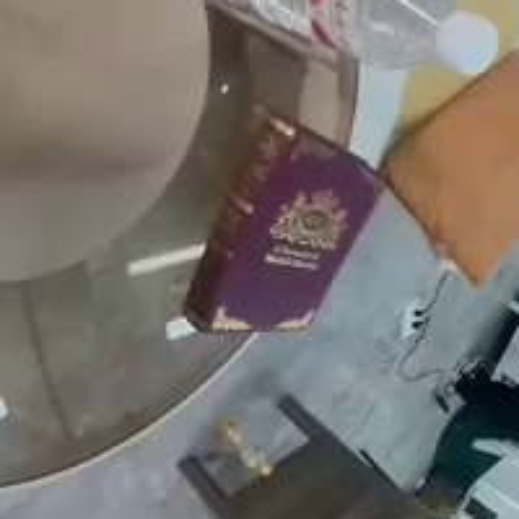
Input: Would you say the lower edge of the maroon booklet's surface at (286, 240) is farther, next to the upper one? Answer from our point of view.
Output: Yes
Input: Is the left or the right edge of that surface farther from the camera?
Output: Right
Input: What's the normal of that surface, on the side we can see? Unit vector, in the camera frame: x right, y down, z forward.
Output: (0.47, 0.50, -0.73)
